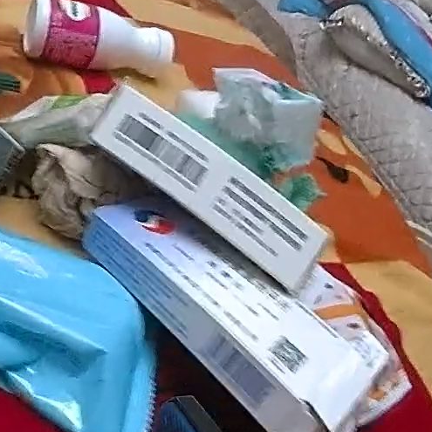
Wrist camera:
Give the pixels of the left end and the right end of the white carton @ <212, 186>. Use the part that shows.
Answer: <104, 107> and <312, 271>
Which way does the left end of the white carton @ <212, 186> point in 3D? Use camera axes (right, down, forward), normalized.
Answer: [-0.80, -0.60, -0.06]
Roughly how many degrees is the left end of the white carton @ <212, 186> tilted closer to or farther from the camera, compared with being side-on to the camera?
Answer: 1° closer
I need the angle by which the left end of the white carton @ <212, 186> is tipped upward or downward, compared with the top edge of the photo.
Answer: 38° up
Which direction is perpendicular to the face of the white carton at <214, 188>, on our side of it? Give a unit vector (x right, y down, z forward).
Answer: [0.11, -0.06, -0.99]
